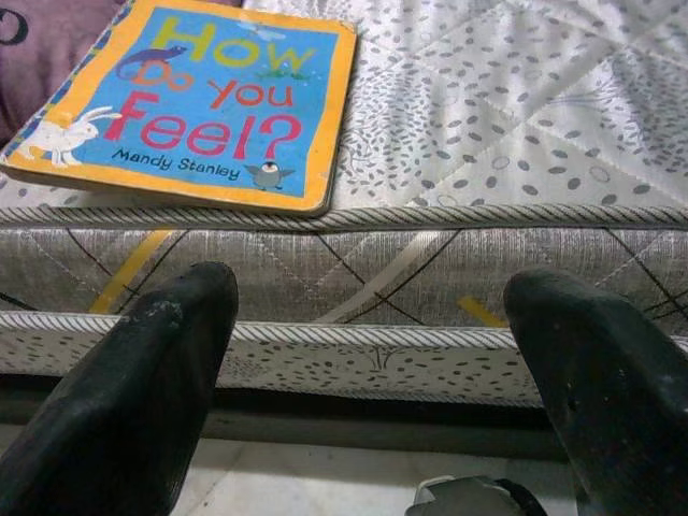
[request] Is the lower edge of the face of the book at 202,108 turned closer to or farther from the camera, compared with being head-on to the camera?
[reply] closer to the camera
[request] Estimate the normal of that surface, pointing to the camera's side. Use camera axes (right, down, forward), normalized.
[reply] (0.09, -0.55, -0.83)
